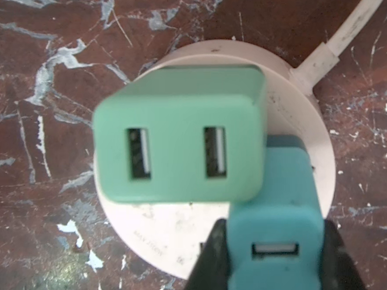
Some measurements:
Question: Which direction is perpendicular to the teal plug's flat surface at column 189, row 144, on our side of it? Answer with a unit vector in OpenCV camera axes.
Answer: x=-0.22, y=0.37, z=-0.90

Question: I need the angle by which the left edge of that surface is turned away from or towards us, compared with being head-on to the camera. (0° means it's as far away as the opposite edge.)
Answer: 14° away

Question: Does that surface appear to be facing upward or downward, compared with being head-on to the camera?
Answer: down

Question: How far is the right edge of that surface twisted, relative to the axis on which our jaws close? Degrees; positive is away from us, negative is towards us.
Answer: 1

